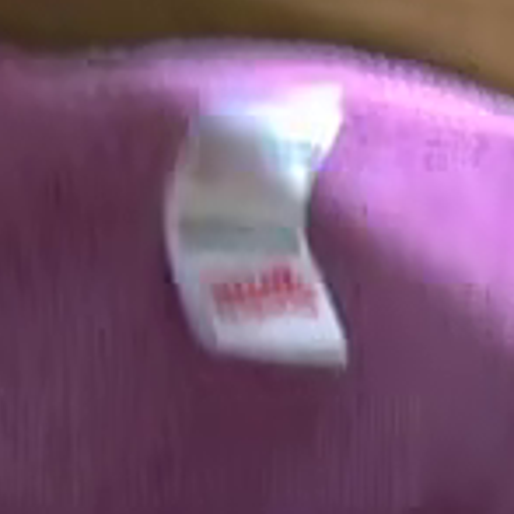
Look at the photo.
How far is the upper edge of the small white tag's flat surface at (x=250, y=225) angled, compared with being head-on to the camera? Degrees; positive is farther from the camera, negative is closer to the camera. 2
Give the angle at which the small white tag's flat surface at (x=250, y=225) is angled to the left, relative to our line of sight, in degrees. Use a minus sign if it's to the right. -31
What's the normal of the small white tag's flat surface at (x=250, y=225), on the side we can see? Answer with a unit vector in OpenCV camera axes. x=0.52, y=0.00, z=-0.85
